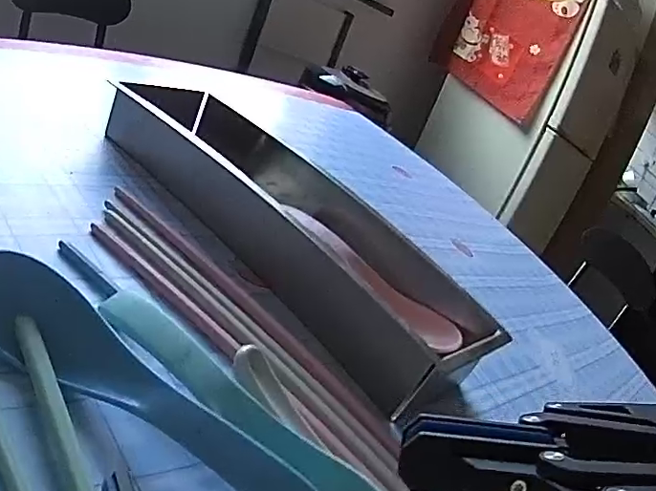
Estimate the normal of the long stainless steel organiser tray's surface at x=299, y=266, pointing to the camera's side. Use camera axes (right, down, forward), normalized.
(-0.65, 0.17, -0.74)
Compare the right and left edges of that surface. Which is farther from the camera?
left
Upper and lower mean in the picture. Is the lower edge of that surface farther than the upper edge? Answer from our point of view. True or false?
true
